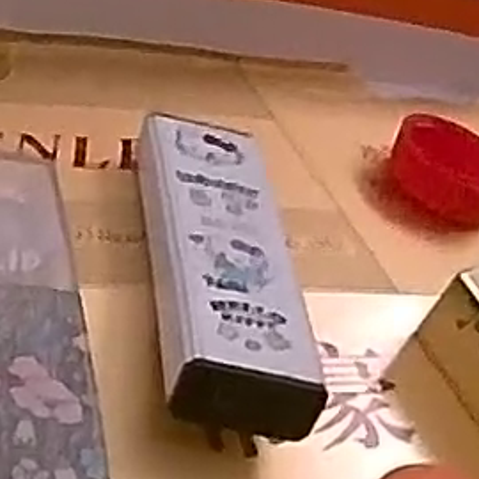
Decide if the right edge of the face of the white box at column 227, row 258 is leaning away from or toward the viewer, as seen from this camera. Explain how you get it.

Normal (right, down, forward): (0.33, -0.79, -0.51)
Result: away

